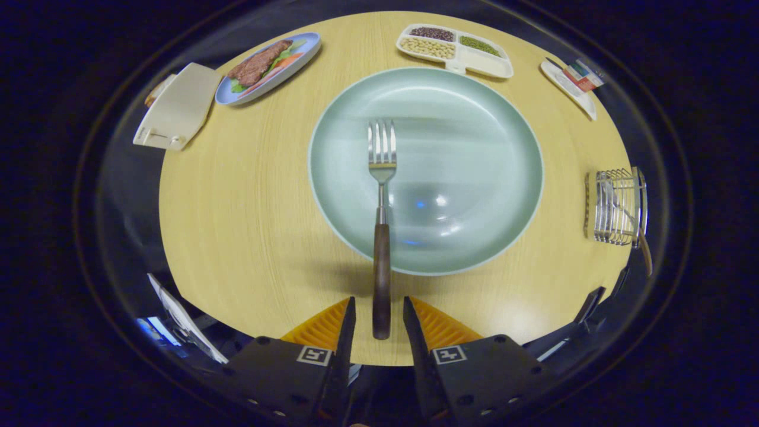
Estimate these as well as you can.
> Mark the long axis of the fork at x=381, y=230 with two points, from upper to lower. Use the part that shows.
x=382, y=120 and x=381, y=339
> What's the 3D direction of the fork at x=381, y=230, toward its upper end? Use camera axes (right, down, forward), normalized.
[0.01, -0.94, 0.33]
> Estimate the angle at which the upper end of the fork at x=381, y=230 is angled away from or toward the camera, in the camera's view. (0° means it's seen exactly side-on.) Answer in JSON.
{"direction": "away", "degrees": 22}
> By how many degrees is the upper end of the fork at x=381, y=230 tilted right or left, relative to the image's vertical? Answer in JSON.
{"direction": "none", "degrees": 0}
